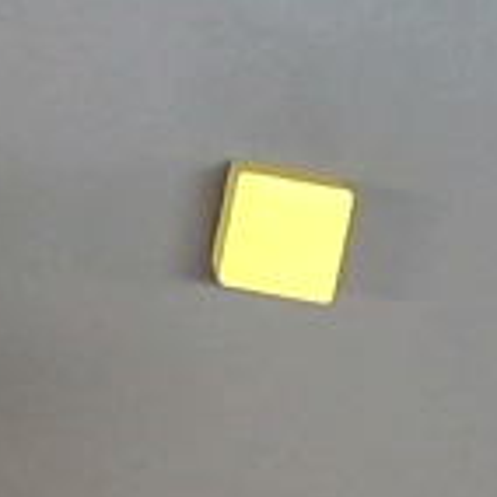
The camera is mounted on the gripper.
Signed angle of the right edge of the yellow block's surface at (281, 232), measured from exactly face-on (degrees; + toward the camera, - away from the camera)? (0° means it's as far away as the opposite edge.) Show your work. Normal (right, down, forward): [0.06, 0.14, -0.99]
Result: -5
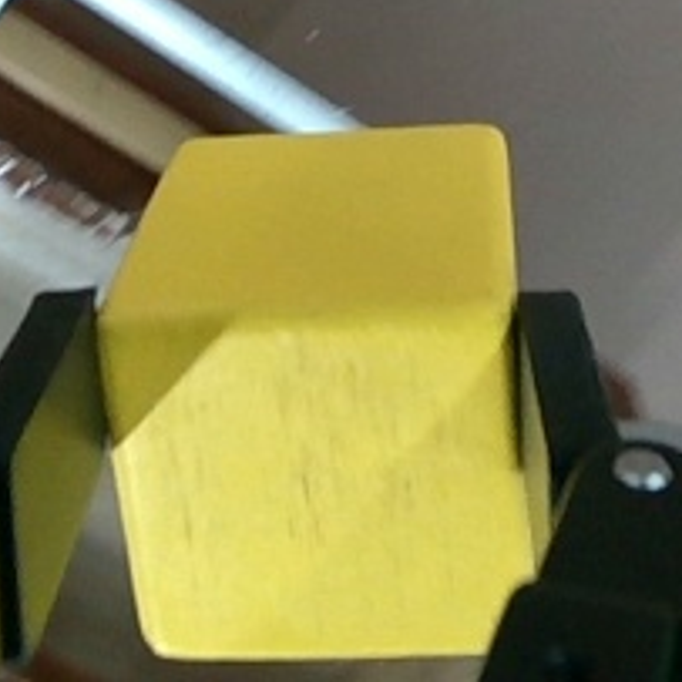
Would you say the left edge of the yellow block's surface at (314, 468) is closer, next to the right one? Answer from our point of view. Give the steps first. Normal (right, down, forward): [-0.10, 0.54, -0.84]
Result: No.
